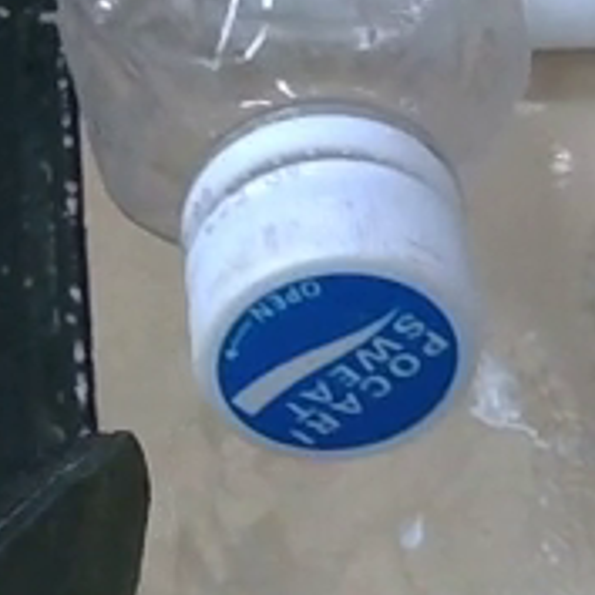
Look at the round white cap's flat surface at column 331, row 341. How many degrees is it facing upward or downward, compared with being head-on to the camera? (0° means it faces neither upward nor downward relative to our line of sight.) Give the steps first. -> Normal (right, down, forward): (0.03, 0.62, -0.79)
Result: Down by 40°
